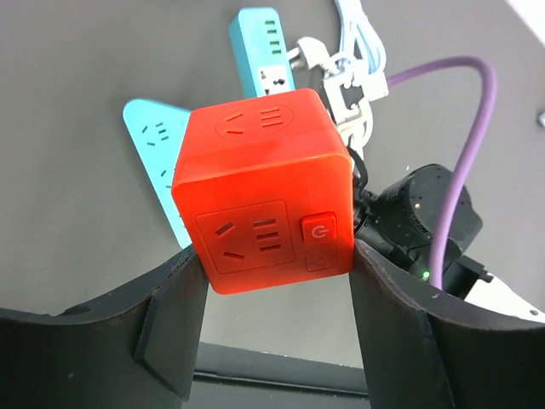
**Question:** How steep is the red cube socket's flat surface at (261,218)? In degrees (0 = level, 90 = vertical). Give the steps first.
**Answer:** Normal (right, down, forward): (0.08, 0.57, -0.82)
Up: (0.45, 0.02, -0.89)
Result: 39°

